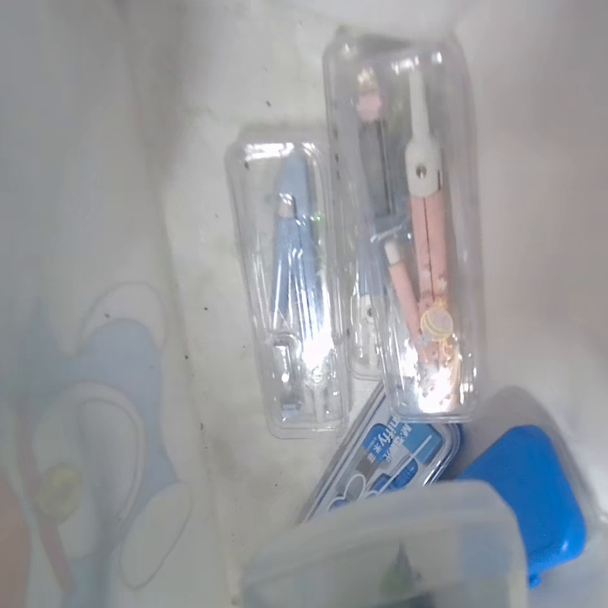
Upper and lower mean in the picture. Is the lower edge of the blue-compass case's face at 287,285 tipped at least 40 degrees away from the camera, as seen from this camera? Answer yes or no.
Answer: no
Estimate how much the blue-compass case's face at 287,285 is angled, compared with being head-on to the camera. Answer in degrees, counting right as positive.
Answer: -16
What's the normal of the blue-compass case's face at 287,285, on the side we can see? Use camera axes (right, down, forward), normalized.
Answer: (-0.23, 0.34, -0.91)
